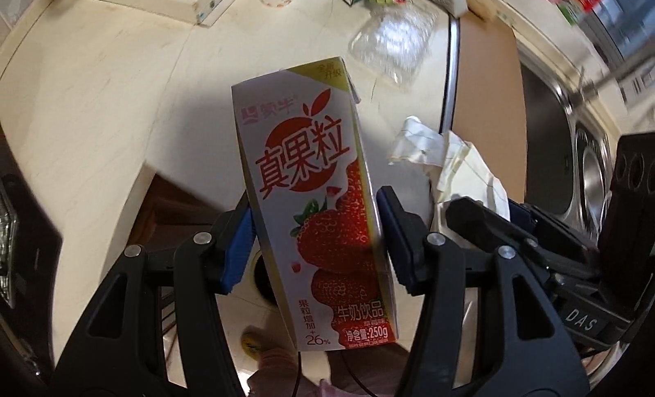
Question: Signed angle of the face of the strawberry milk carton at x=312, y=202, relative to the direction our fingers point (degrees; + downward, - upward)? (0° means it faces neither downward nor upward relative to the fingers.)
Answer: -27

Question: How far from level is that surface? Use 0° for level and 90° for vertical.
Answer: 20°.

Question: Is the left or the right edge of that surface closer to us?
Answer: Right.

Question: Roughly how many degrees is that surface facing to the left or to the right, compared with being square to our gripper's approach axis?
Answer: Left by 8°.

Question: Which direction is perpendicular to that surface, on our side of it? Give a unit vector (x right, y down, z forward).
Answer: [-0.08, 0.09, -0.99]

